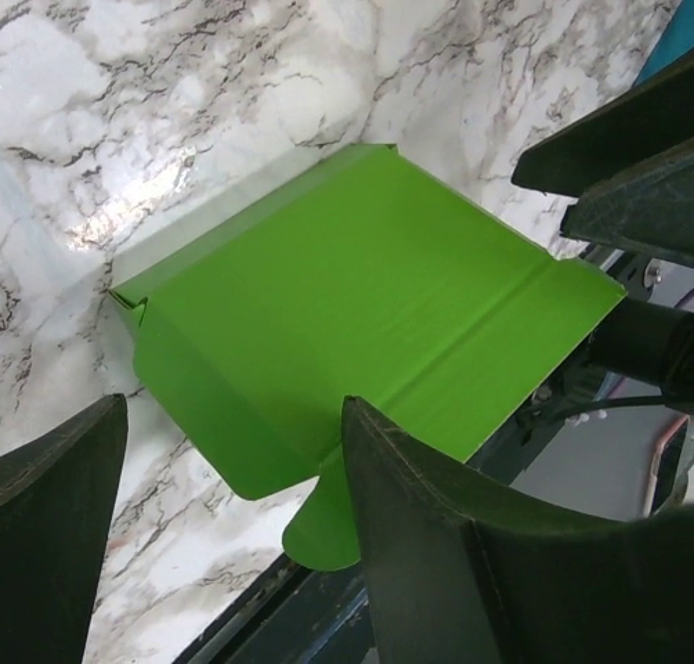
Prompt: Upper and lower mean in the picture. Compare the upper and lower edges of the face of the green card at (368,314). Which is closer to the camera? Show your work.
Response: Normal (right, down, forward): [0.17, -0.56, -0.81]
Result: lower

